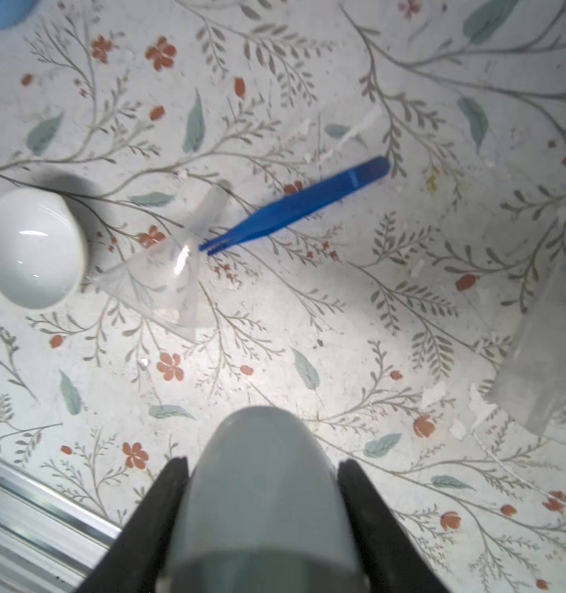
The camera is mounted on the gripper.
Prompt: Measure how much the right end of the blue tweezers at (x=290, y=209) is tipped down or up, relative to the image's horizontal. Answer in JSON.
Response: {"direction": "up", "degrees": 26}

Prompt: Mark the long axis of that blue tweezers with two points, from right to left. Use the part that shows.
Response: (x=388, y=161) and (x=201, y=252)

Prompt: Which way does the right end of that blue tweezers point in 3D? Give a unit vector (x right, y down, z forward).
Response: [0.90, -0.42, 0.07]

